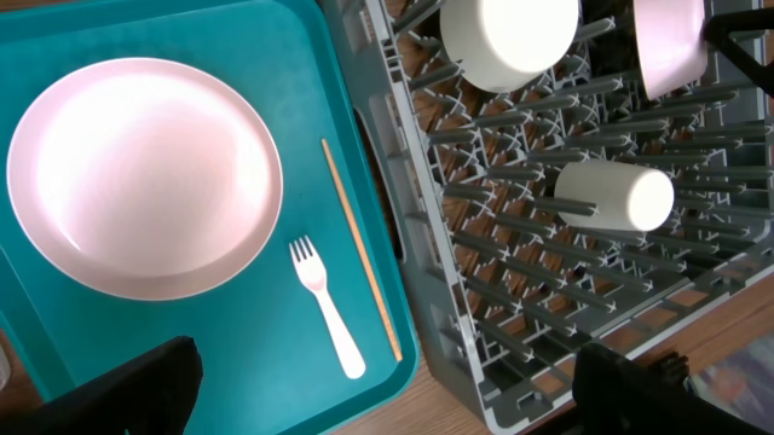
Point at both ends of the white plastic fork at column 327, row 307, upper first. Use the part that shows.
column 297, row 239 and column 358, row 377

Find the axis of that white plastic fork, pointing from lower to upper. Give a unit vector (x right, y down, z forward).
x=-0.34, y=-0.91, z=-0.26

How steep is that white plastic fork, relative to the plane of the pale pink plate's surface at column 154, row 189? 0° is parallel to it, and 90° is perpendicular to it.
0 deg

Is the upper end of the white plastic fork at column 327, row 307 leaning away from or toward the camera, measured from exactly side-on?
toward

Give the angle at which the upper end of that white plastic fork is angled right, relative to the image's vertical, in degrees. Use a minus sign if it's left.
-24

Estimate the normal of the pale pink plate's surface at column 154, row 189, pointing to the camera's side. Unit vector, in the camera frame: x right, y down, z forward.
x=0.33, y=0.14, z=-0.93

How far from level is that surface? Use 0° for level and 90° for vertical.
2 deg

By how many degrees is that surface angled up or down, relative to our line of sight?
down by 4 deg

